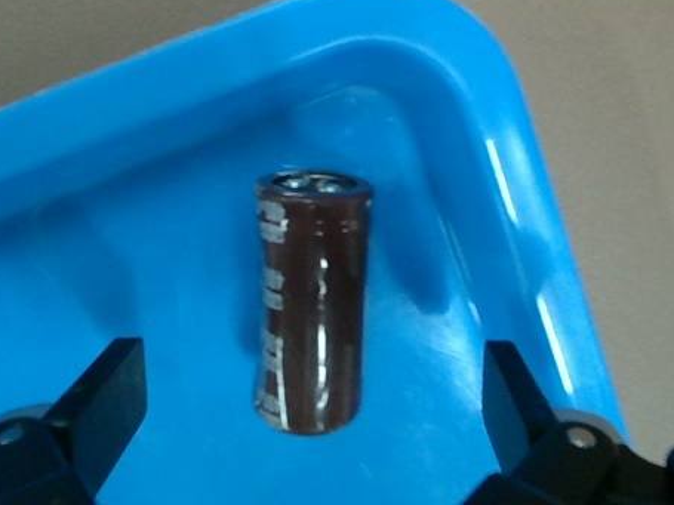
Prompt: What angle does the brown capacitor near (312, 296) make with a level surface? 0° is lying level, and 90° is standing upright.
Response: 1 degree

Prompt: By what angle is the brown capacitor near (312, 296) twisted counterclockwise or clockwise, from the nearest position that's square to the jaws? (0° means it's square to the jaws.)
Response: 4 degrees clockwise

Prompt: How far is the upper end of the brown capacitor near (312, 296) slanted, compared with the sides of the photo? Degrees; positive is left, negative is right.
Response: -3

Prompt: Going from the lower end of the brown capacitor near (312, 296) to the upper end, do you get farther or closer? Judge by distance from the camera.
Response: Closer

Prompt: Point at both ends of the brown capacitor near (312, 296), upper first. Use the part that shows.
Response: (317, 171) and (305, 433)

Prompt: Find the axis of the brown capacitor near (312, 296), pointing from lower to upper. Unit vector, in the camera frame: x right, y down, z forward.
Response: [0.05, -0.94, -0.34]

